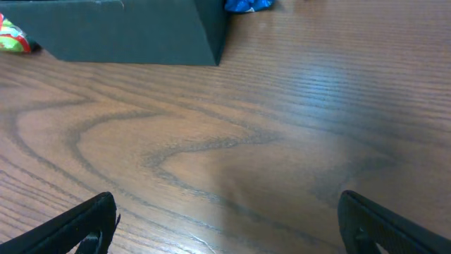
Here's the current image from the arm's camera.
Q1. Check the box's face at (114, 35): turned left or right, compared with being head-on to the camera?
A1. Left.

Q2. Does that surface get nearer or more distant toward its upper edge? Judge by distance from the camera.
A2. Nearer.

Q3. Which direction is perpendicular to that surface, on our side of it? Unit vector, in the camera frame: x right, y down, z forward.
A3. [-0.21, 0.90, -0.37]

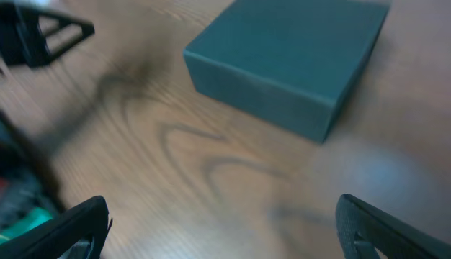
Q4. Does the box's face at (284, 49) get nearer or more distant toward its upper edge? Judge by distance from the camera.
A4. More distant.

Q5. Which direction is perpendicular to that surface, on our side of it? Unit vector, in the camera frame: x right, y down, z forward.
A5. [-0.18, -0.54, -0.82]

